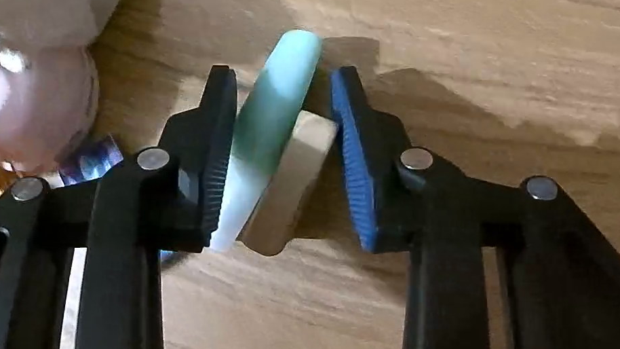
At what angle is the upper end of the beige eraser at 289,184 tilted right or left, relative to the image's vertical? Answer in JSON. {"direction": "right", "degrees": 25}
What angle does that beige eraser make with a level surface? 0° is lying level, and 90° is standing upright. 13 degrees
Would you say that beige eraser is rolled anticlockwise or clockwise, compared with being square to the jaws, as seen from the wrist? Clockwise
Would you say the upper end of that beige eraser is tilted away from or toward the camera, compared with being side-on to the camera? Toward
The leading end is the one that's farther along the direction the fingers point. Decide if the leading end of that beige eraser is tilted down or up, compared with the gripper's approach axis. Up
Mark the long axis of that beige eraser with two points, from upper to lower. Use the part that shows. 320,115 and 256,251
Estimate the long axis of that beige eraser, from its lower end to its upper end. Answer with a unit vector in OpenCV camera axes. (0.40, -0.91, -0.14)
